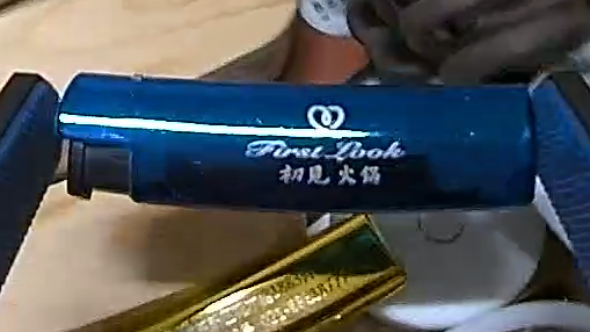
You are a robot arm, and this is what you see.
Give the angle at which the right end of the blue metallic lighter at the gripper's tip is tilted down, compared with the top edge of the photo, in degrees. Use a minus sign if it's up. 2
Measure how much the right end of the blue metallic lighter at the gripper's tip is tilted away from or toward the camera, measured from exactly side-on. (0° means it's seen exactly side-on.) 2 degrees toward the camera
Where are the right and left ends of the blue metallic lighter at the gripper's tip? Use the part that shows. [533, 148] and [55, 135]
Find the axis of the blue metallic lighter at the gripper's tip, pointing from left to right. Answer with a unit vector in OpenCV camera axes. [1.00, 0.03, -0.03]
